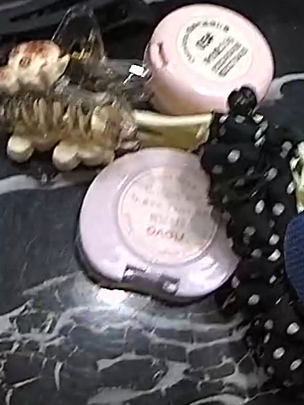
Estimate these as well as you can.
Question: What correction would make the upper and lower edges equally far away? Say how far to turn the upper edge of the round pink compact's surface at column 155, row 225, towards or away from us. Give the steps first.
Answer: Normal (right, down, forward): [0.18, -0.33, -0.93]
Result: turn it 17 deg towards us

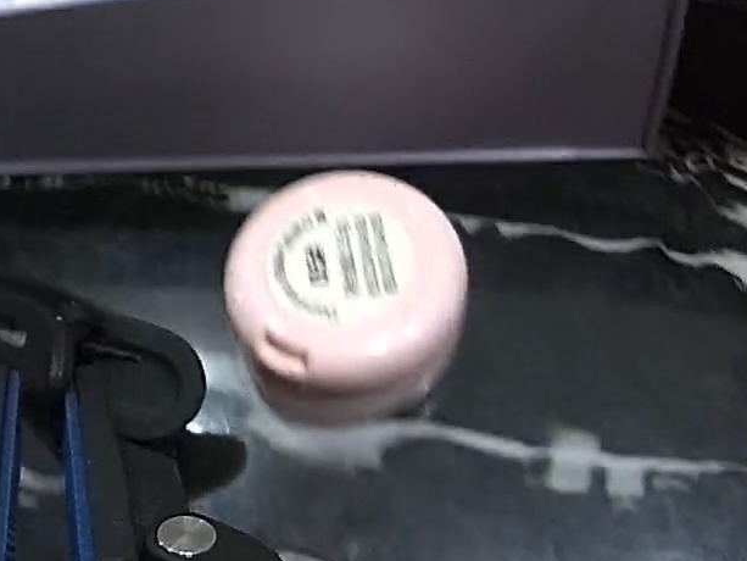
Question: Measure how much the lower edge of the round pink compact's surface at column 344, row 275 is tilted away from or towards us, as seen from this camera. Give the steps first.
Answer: Normal (right, down, forward): [-0.02, -0.54, -0.84]
Result: 33 deg towards

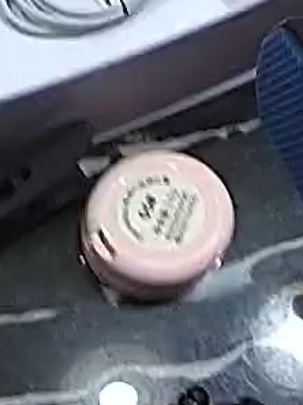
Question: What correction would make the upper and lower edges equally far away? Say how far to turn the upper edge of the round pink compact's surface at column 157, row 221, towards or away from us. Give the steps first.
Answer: Normal (right, down, forward): [0.15, -0.40, -0.90]
Result: turn it 23 deg towards us

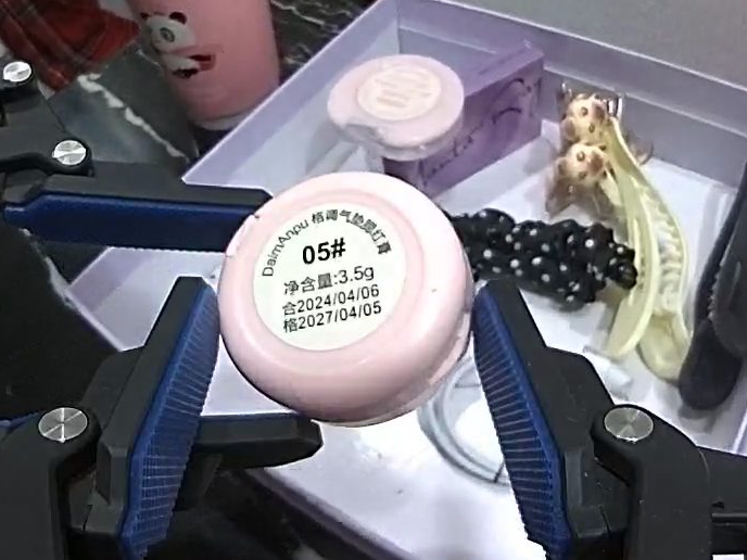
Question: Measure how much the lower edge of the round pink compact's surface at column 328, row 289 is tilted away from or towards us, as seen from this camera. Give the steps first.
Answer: Normal (right, down, forward): [-0.24, -0.36, -0.90]
Result: 22 deg towards

